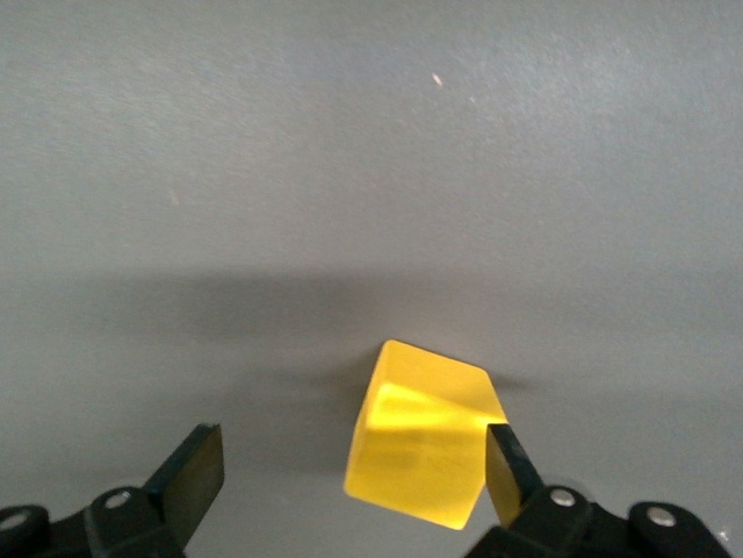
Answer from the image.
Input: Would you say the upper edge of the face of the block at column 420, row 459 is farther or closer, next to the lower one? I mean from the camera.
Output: closer
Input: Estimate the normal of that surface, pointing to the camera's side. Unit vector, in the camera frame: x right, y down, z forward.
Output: x=-0.05, y=0.17, z=-0.98
